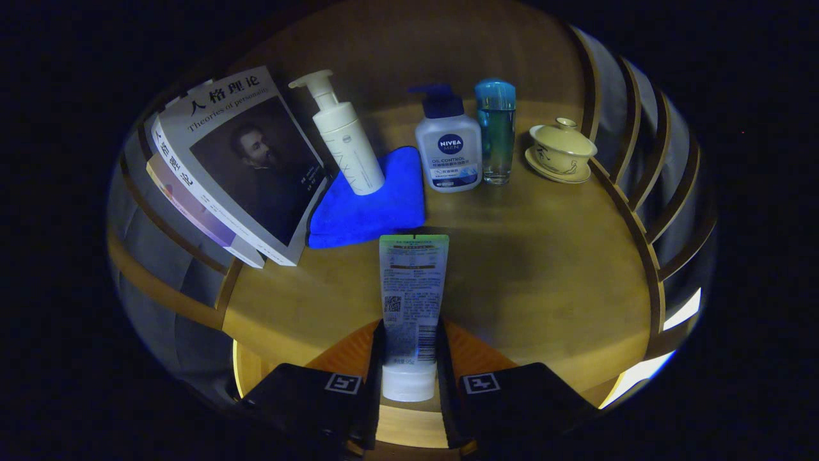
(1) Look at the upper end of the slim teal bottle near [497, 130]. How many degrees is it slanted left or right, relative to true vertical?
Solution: 1° right
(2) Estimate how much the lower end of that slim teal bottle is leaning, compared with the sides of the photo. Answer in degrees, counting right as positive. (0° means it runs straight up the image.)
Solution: 2
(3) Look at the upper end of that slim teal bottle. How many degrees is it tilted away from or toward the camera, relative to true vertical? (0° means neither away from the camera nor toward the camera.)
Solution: 2° toward
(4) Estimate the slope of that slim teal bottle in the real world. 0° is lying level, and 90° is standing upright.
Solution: 88°
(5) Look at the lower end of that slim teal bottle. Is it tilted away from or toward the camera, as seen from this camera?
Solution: Away
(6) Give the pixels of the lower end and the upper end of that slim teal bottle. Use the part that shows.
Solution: [496, 184] and [492, 78]
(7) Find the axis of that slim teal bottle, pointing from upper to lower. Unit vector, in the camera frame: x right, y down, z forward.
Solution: [0.26, 0.52, 0.81]
